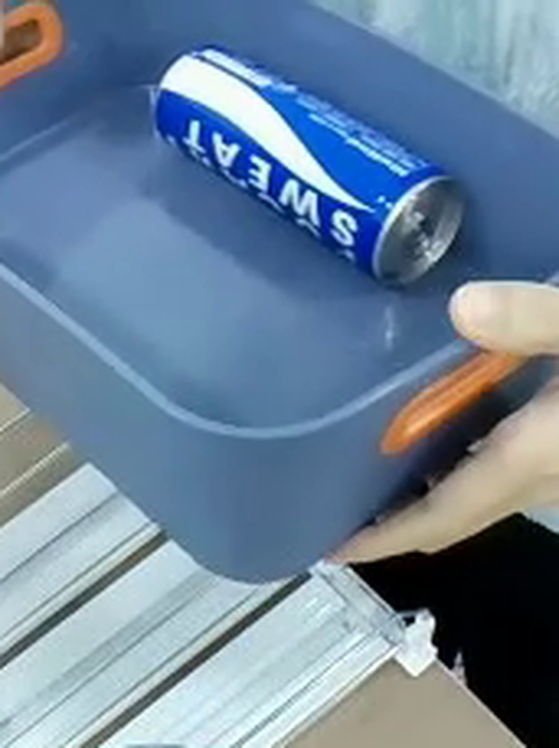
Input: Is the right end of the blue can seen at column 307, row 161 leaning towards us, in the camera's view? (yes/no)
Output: yes
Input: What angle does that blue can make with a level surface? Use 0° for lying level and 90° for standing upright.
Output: 1 deg
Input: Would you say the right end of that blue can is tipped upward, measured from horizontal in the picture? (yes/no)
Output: no
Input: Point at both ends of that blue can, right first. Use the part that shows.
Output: column 445, row 252 and column 163, row 76
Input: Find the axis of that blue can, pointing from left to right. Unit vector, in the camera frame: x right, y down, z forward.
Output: [0.70, 0.56, -0.45]
